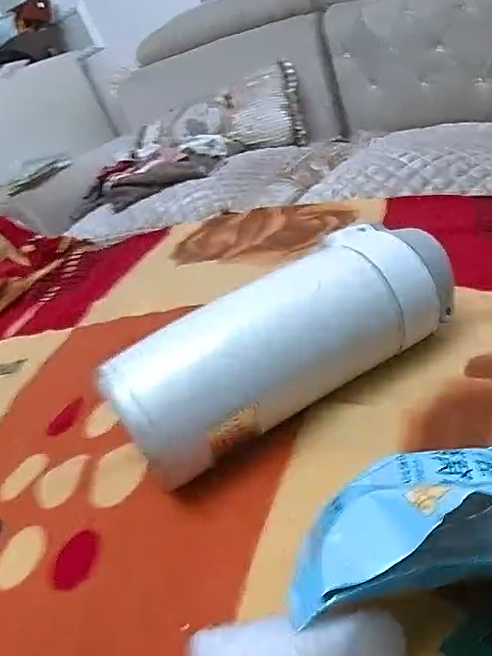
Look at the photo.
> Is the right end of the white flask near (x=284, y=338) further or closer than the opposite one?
further
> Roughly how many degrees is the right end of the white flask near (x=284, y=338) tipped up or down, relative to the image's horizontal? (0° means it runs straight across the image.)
29° up
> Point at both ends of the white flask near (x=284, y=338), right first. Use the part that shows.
(x=447, y=257) and (x=127, y=434)
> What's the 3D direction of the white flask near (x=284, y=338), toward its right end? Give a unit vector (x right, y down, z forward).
x=0.83, y=-0.48, z=0.30
